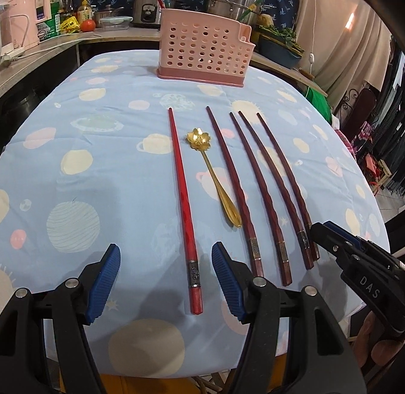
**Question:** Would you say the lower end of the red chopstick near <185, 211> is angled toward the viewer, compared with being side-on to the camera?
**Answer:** Yes.

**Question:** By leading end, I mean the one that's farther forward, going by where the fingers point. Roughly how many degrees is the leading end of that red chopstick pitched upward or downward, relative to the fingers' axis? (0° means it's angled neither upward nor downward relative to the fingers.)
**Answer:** 42° upward.

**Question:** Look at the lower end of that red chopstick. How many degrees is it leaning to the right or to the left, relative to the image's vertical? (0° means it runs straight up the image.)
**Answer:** 8° to the right.

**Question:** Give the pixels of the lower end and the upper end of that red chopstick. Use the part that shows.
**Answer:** <197, 314> and <169, 108>

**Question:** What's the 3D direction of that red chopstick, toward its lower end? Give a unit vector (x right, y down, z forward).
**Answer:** x=0.17, y=0.84, z=-0.51

